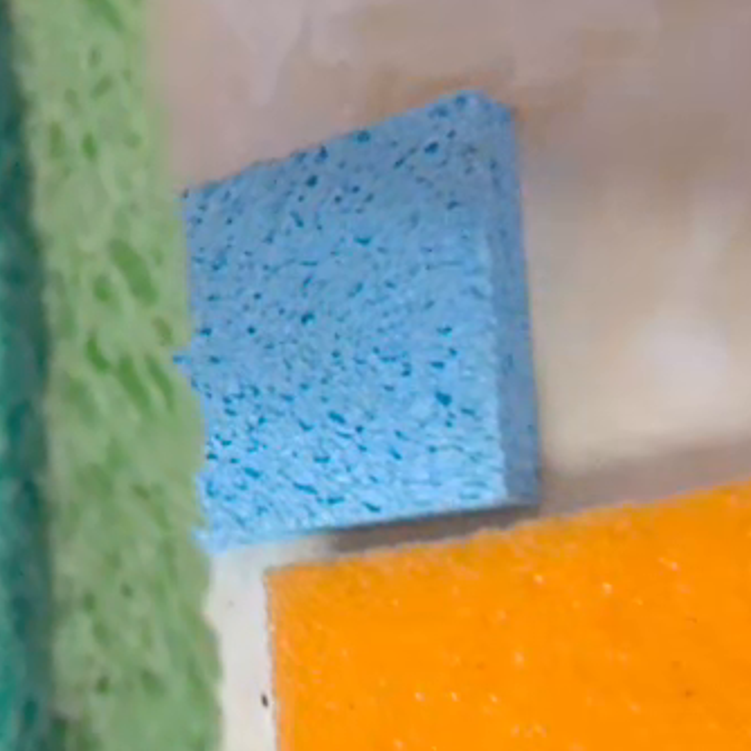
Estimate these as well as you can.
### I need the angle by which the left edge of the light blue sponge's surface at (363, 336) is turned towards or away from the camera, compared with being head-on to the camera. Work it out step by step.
Normal (right, down, forward): x=-0.55, y=-0.19, z=-0.81
Result: Away by 35°

